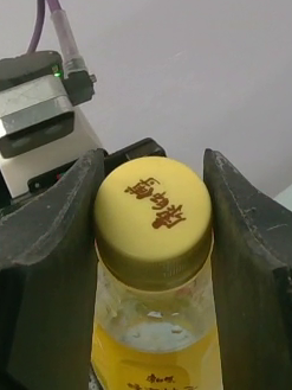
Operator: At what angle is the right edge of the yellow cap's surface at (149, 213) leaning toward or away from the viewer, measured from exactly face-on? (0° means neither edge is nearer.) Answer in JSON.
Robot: {"direction": "toward", "degrees": 6}
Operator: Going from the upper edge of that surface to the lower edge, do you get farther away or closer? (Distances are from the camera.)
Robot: closer
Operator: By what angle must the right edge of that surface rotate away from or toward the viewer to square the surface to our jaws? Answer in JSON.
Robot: {"turn": "away", "degrees": 4}
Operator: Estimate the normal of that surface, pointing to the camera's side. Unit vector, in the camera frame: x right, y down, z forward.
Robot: [-0.10, -0.46, -0.88]
